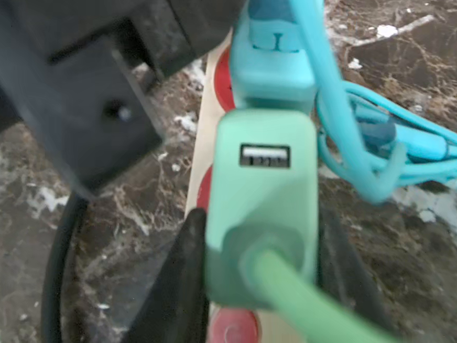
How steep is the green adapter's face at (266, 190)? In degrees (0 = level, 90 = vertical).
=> 10 degrees
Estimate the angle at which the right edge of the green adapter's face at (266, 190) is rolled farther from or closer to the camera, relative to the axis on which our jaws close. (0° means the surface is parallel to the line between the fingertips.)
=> 0 degrees
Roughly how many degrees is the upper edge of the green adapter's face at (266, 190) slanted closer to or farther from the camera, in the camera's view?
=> 2 degrees closer
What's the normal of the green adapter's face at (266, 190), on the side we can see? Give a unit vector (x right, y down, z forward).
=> [-0.08, -0.01, -1.00]
